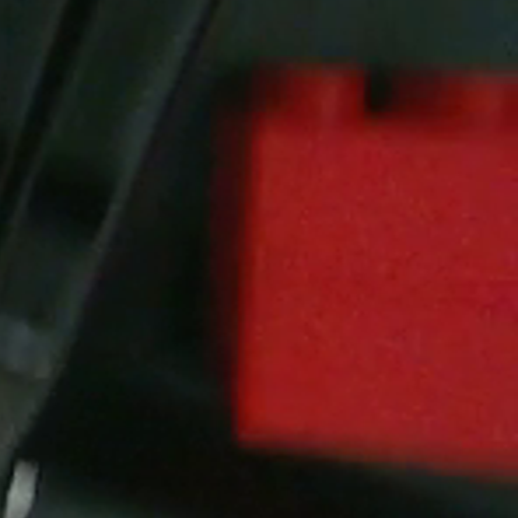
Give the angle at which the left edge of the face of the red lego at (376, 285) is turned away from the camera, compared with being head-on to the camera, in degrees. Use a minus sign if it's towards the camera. -14
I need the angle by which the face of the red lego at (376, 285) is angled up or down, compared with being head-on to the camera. down by 9°
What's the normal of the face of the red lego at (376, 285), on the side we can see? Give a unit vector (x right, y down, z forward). [0.18, 0.14, -0.97]
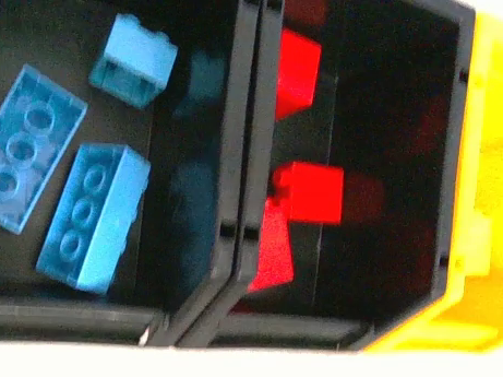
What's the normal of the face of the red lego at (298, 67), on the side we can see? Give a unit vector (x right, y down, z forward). [0.57, -0.11, -0.82]
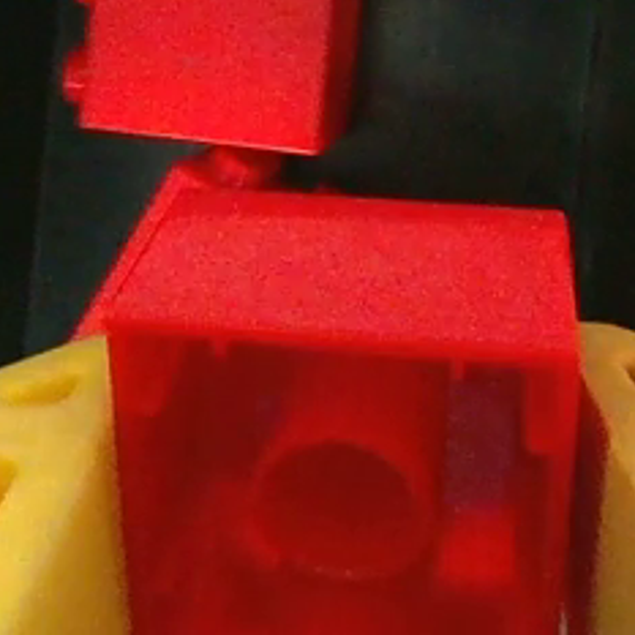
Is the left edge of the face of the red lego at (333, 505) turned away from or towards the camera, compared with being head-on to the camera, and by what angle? away by 7°
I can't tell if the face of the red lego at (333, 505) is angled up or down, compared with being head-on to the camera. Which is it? down
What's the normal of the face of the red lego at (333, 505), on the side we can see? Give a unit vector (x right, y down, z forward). [-0.11, 0.48, -0.87]
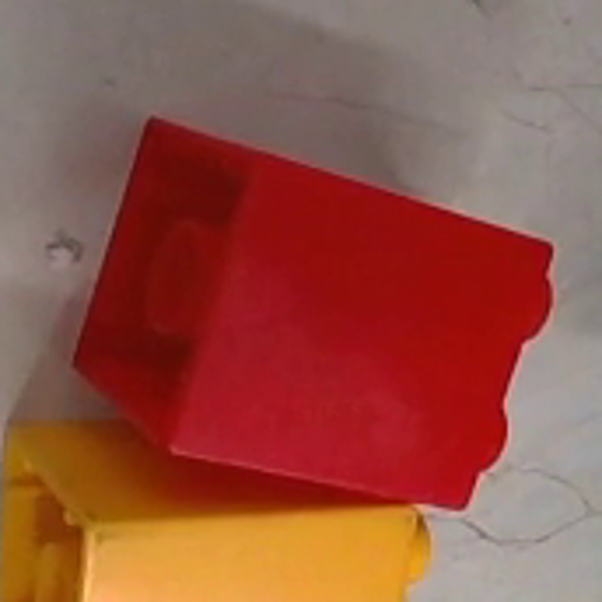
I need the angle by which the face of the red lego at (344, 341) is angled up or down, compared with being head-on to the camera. down by 16°
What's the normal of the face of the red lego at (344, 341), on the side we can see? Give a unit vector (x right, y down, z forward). [0.43, 0.22, -0.87]
